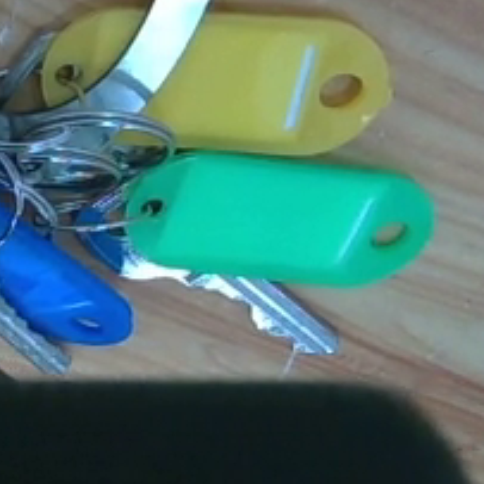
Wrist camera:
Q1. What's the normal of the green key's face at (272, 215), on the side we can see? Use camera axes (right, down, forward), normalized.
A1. [0.34, 0.54, -0.77]

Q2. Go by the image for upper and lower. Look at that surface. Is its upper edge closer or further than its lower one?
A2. Closer.

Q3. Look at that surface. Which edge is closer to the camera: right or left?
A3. Left.

